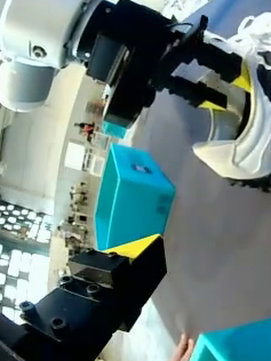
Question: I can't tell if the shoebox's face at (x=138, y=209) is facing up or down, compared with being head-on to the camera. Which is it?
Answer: Down

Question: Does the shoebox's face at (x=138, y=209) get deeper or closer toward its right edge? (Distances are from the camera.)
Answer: Deeper

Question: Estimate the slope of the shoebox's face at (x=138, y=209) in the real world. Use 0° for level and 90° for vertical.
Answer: 89°

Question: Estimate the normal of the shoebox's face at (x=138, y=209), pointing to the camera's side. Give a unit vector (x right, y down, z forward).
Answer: (0.17, 0.31, -0.94)

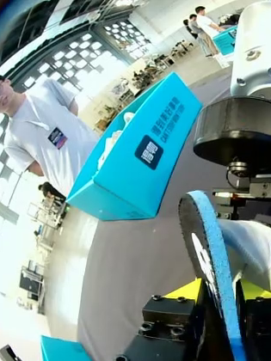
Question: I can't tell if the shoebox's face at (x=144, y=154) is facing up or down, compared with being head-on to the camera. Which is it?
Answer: Up

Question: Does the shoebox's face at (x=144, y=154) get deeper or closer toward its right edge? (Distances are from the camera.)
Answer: Deeper

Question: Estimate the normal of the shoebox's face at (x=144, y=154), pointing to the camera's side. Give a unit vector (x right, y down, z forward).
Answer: (0.51, -0.17, -0.84)

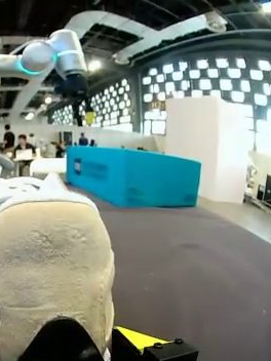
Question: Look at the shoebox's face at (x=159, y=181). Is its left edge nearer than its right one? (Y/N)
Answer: Y

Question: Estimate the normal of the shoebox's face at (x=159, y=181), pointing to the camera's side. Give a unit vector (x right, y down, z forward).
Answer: (0.60, 0.20, -0.77)

